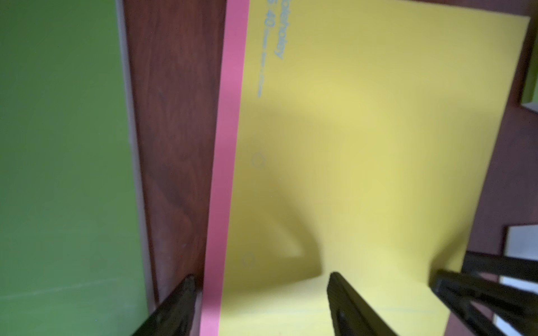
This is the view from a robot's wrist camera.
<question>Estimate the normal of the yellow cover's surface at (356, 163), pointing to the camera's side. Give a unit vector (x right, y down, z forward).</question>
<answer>x=0.12, y=0.15, z=-0.98</answer>
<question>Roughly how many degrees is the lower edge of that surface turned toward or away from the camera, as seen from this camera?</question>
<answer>9 degrees away</answer>
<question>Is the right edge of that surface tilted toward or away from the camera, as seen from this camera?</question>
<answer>Away</answer>
